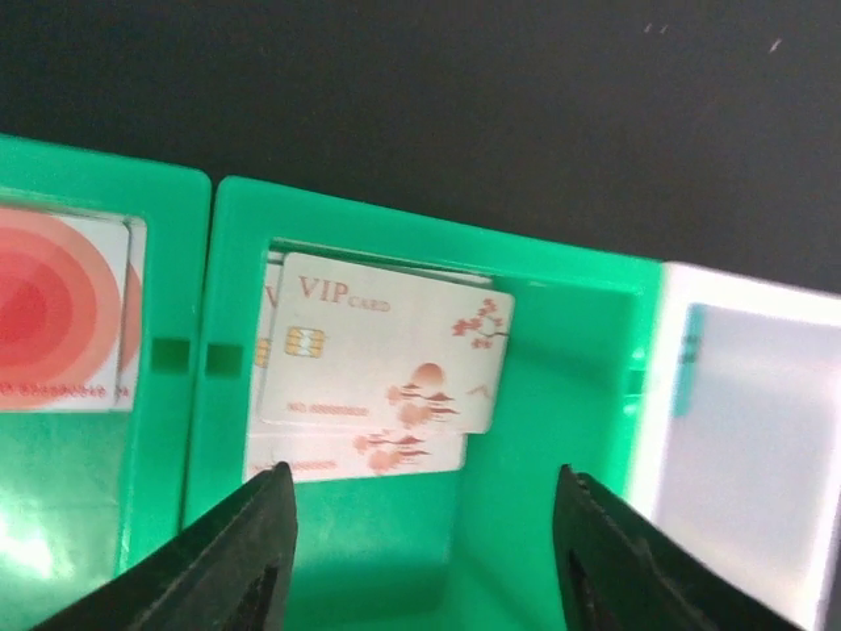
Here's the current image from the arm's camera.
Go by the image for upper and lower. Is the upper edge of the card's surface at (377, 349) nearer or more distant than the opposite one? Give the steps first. Normal (right, down, forward): [0.40, 0.13, -0.91]
Result: Nearer.
